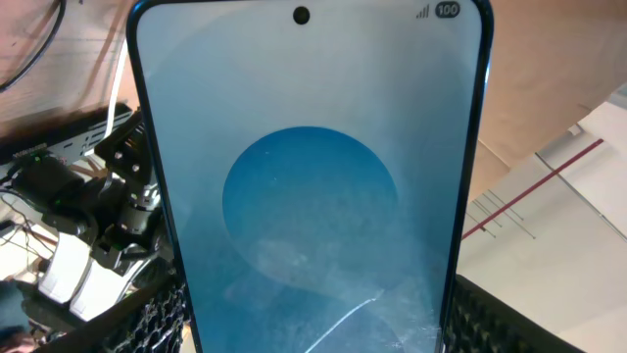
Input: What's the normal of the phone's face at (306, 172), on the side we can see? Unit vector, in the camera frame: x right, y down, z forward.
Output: [-0.03, 0.34, -0.94]
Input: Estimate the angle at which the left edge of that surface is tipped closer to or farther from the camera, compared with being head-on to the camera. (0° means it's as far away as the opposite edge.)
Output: farther by 3 degrees
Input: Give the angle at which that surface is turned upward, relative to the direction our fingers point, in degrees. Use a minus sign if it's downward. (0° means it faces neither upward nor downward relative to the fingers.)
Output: 6
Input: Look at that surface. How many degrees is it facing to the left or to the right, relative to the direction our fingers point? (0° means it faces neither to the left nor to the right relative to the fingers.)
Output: left by 1 degree
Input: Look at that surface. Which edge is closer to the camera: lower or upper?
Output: upper
